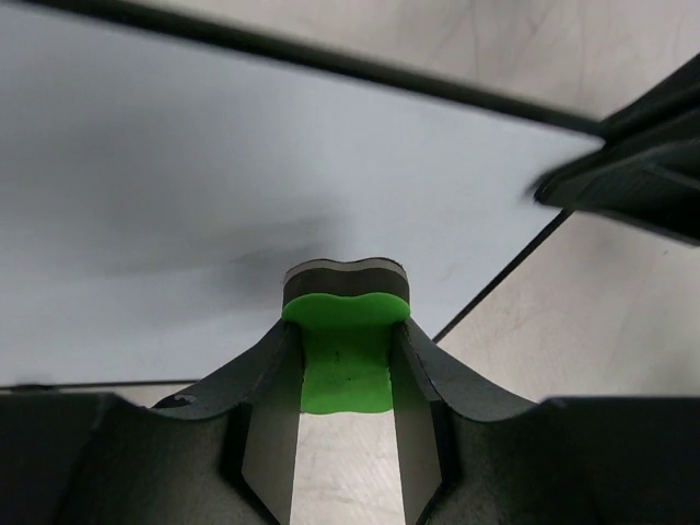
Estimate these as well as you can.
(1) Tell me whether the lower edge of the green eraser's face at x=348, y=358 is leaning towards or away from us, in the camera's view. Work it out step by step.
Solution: Normal (right, down, forward): (0.03, 0.58, -0.81)
Result: Away from us.
